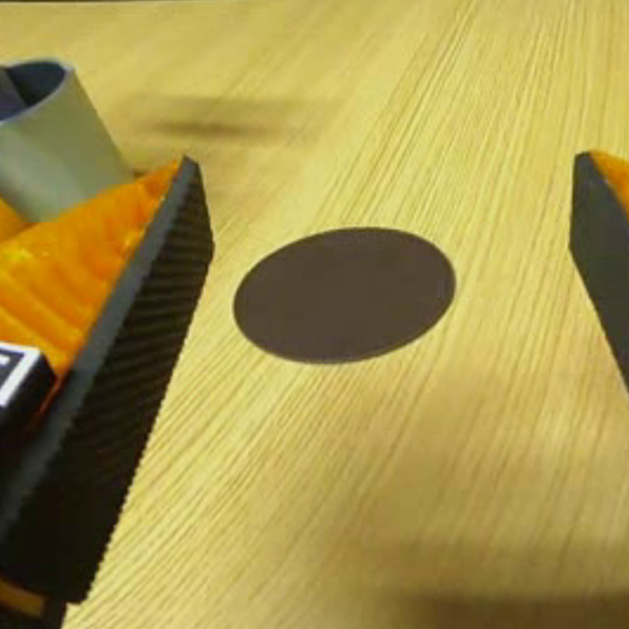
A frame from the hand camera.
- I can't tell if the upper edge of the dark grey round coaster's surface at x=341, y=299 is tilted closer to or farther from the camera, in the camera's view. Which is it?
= farther
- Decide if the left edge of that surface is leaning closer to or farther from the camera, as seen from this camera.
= farther
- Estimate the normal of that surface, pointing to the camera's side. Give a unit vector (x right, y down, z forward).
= x=-0.25, y=-0.63, z=-0.74
